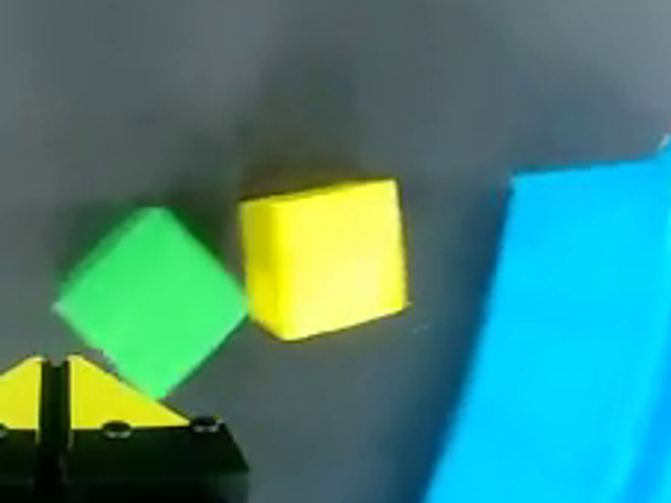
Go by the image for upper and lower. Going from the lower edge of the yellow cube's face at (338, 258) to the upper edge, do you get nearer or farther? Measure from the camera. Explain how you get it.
Normal (right, down, forward): (0.36, 0.15, -0.92)
Result: nearer

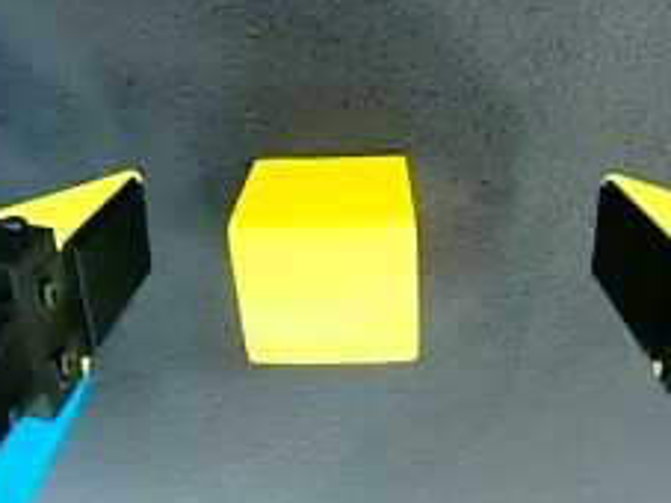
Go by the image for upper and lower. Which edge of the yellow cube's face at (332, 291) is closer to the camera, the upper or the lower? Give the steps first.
Normal (right, down, forward): (0.01, 0.49, -0.87)
Result: upper

